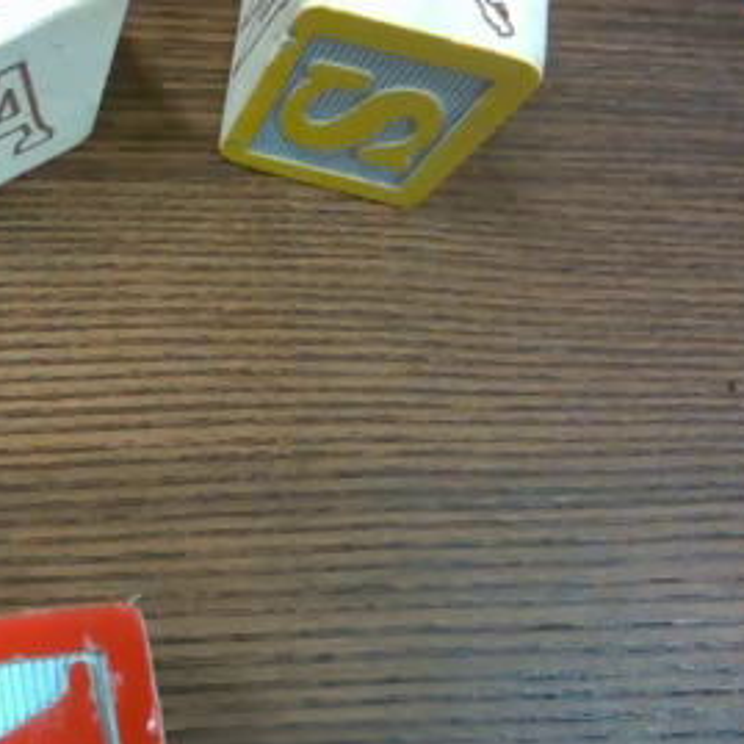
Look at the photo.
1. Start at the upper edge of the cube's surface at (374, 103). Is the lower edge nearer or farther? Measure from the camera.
Farther.
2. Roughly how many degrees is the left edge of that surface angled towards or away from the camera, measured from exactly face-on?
4 degrees away.
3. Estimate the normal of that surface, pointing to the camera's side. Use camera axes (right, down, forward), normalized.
(-0.08, 0.90, -0.43)
